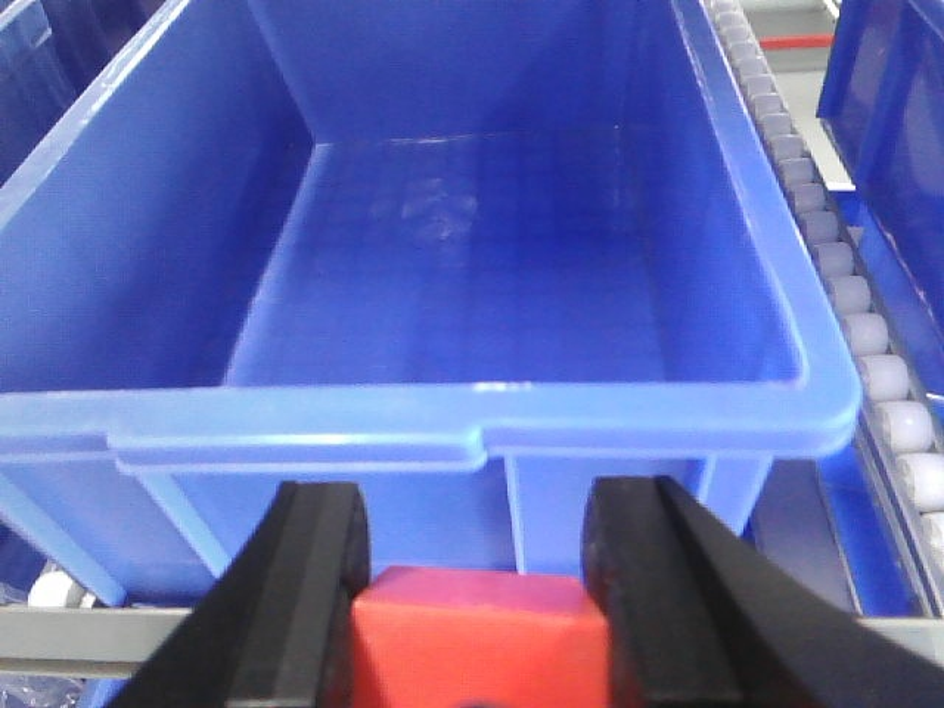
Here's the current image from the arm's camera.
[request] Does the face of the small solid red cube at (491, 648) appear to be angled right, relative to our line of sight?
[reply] No.
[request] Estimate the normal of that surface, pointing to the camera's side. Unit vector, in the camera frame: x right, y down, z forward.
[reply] x=-0.16, y=0.05, z=-0.99
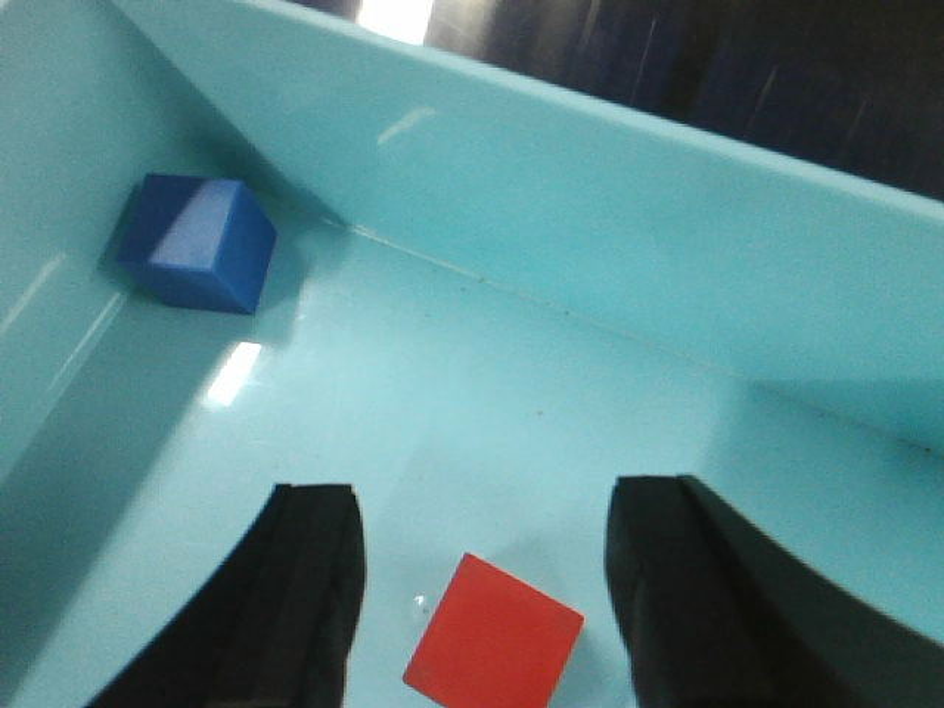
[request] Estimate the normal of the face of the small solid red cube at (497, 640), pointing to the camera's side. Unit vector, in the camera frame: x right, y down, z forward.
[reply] x=-0.07, y=-0.37, z=-0.93
